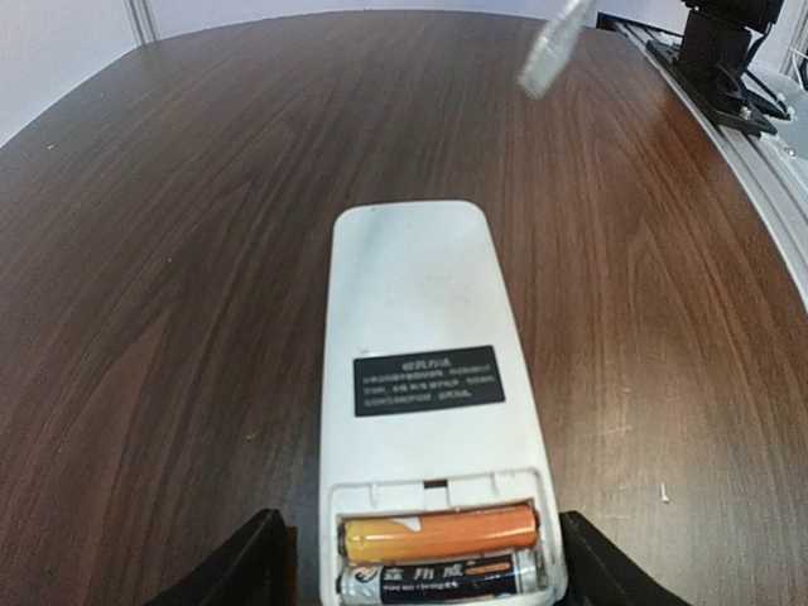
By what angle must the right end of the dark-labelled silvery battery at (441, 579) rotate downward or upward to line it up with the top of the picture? Turn it down by 3 deg.
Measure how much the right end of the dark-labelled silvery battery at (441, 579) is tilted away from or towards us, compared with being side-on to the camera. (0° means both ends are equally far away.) Towards by 3 deg.
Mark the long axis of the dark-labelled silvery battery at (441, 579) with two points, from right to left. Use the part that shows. (542, 568) and (338, 580)
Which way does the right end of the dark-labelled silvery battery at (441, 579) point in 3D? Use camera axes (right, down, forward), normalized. [0.99, -0.10, -0.09]
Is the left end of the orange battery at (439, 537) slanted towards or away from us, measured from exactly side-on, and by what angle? Towards by 2 deg.
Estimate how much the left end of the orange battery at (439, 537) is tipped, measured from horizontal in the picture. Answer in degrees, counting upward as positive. -5
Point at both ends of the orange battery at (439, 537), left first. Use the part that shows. (339, 542) and (537, 524)
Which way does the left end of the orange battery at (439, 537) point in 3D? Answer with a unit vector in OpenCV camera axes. [-1.00, 0.08, 0.00]
